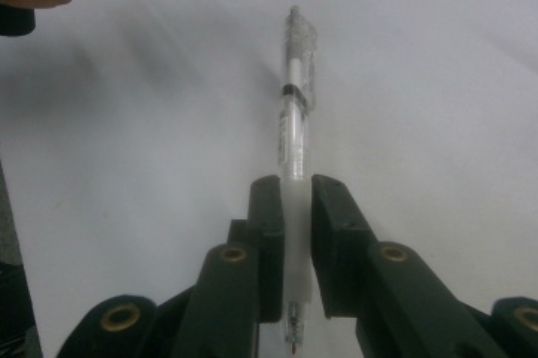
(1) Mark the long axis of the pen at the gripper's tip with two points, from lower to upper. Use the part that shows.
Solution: (295, 356) and (295, 6)
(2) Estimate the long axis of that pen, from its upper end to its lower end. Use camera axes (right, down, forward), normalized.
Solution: [-0.03, 0.92, -0.40]
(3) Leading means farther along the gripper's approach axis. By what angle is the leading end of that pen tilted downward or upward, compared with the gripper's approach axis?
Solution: up by 48 degrees
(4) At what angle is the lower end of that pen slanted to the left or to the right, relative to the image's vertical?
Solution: 0 degrees
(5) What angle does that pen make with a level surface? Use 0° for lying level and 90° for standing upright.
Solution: 6 degrees
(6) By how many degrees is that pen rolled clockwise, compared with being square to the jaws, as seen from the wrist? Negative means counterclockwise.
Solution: 3
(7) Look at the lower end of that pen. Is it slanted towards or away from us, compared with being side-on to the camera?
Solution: towards
